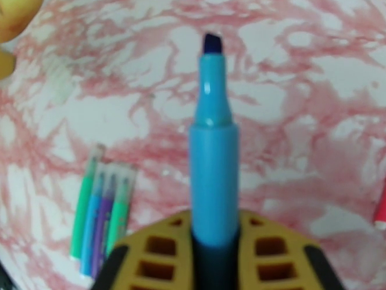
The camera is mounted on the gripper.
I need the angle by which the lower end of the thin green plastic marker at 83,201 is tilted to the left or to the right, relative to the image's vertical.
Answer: left by 12°
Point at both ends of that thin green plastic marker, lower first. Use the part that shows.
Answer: 74,258 and 98,144
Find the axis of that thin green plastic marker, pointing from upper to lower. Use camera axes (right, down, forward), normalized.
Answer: [-0.18, 0.93, -0.31]
